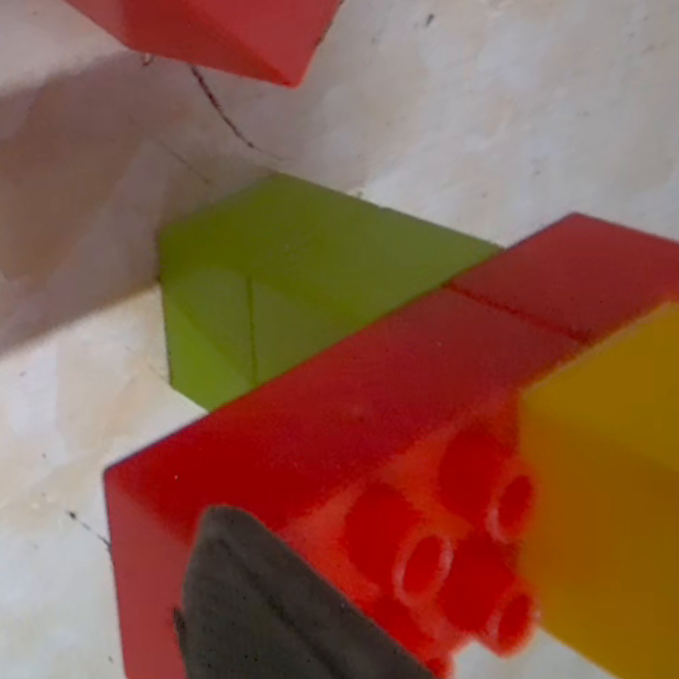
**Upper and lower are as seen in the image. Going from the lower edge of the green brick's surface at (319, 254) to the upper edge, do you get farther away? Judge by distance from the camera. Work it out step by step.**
Normal (right, down, forward): (-0.02, -0.82, -0.57)
Result: yes

